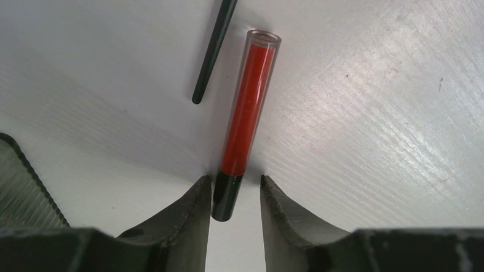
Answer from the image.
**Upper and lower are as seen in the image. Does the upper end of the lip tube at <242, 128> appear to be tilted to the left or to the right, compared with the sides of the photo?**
Right.

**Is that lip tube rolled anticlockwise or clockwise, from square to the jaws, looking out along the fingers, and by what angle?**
12° clockwise.

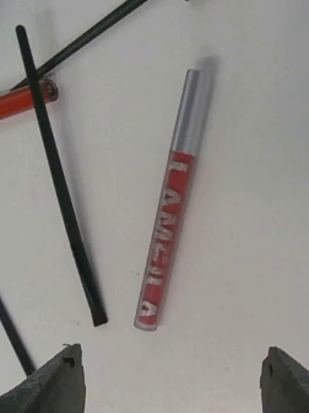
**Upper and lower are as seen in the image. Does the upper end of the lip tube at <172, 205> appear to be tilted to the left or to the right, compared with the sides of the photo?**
Right.

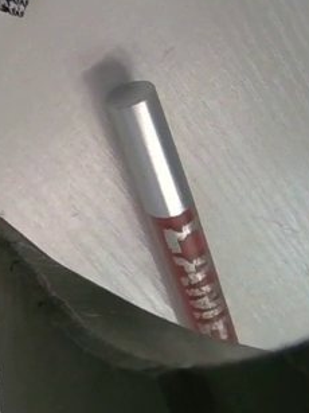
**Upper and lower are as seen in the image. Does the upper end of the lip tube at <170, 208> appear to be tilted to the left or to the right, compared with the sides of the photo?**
Left.

